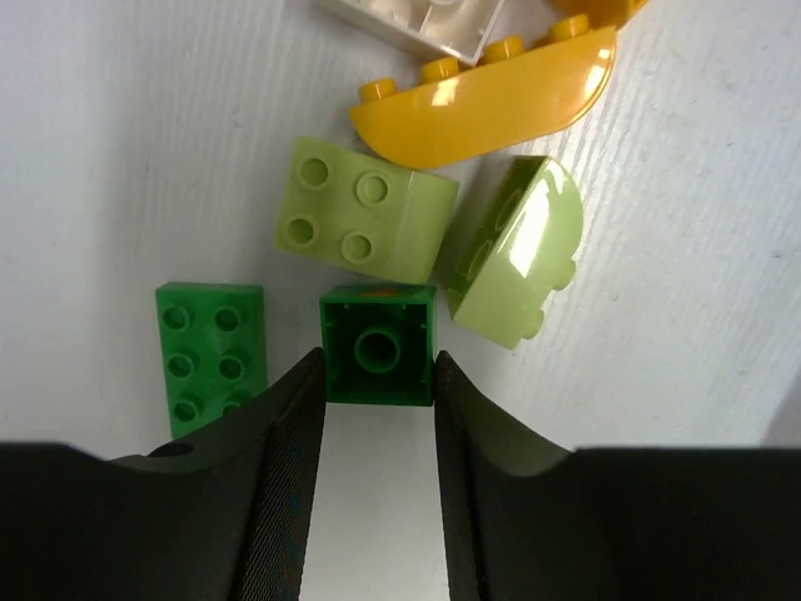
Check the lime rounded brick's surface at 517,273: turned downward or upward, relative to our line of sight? downward
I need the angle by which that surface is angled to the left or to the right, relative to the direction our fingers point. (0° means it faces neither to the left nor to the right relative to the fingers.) 4° to the right
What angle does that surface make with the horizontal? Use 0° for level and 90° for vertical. 4°
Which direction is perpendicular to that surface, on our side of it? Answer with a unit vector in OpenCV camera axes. (0.05, 0.32, -0.95)
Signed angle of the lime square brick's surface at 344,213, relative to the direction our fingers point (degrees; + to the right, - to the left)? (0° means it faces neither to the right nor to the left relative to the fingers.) 7
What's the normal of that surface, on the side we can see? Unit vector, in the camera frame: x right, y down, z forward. (0.09, 0.28, -0.96)
